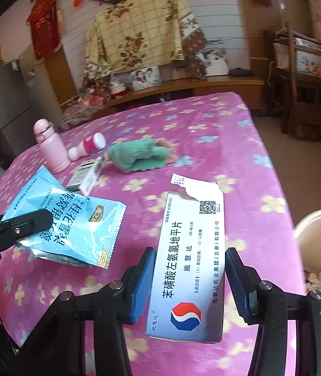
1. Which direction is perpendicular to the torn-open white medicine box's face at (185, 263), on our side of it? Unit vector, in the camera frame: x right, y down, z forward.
[-0.18, -0.69, -0.70]
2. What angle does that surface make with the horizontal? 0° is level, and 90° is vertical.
7 deg
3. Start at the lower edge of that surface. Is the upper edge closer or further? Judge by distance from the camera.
Further
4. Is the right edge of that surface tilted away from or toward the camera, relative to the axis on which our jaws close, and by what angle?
4 deg toward
